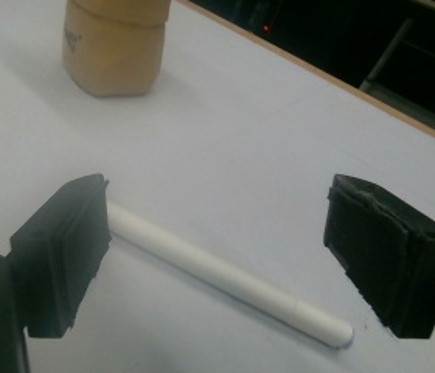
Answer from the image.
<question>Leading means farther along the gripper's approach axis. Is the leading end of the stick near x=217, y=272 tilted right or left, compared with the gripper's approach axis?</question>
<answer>Left.</answer>
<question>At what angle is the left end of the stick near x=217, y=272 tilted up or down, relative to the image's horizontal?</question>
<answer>Up by 27 degrees.</answer>
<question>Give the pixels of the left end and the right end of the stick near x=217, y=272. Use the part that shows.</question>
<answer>x=101, y=212 and x=351, y=342</answer>
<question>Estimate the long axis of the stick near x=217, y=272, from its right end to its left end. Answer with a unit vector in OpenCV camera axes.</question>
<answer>[-0.90, -0.44, 0.07]</answer>
